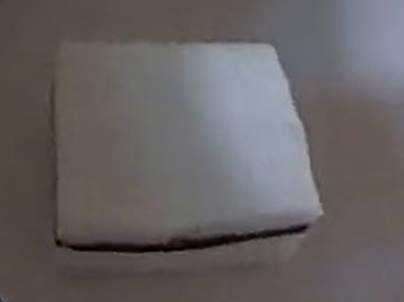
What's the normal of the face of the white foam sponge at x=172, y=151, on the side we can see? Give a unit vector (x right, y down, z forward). x=0.20, y=-0.48, z=-0.85
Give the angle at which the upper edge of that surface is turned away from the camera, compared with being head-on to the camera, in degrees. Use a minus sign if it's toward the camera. 29
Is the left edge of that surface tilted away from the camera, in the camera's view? No
